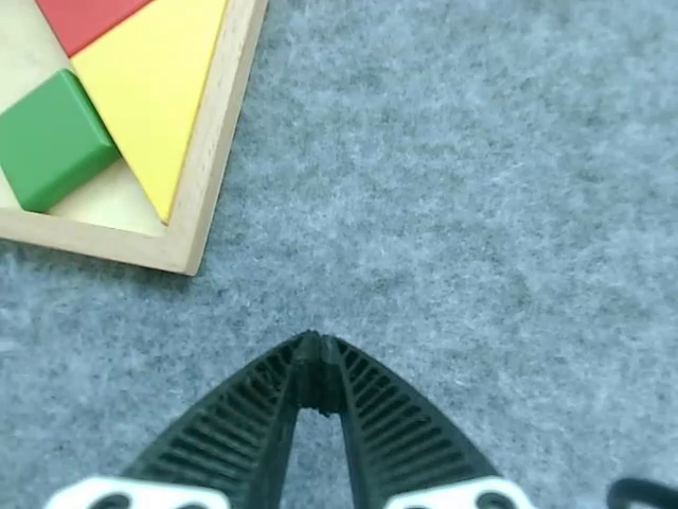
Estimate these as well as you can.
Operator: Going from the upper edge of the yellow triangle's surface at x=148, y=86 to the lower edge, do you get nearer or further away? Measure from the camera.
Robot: nearer
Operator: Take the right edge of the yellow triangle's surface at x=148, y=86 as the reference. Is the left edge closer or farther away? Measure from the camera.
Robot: farther away
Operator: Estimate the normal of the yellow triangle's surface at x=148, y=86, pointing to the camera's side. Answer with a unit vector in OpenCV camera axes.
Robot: x=-0.15, y=-0.17, z=-0.97
